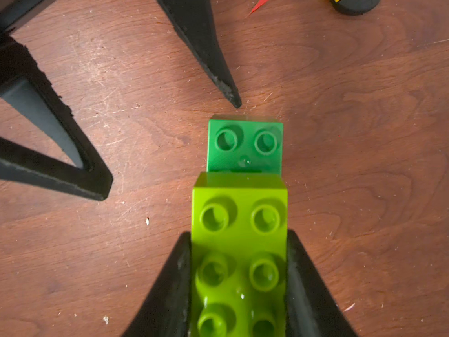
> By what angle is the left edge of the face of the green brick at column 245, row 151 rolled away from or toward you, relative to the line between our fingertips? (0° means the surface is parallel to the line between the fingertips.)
12° toward me
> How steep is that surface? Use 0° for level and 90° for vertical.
11°
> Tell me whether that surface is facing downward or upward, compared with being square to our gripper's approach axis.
Upward
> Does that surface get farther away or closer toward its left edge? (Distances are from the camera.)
Closer
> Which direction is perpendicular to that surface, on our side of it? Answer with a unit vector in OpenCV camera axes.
[0.15, 0.16, -0.98]
